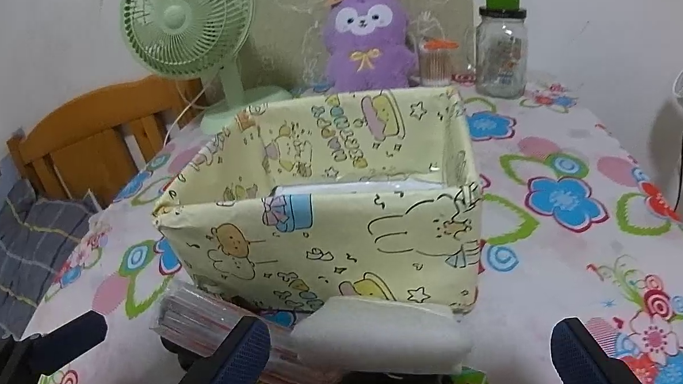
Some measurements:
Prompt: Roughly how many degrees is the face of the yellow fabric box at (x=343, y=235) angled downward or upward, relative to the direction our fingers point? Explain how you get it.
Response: Normal (right, down, forward): [-0.14, 0.58, -0.80]
Fingers: [0.18, -0.18, 0.97]
Result: 26° downward

